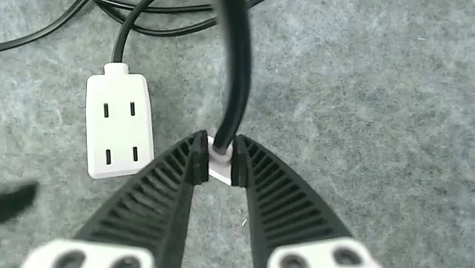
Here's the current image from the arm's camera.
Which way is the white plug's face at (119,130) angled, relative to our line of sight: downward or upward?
Up.
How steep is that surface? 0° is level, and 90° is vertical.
11 deg.
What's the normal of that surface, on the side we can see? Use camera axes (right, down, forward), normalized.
x=0.07, y=-0.12, z=-0.99
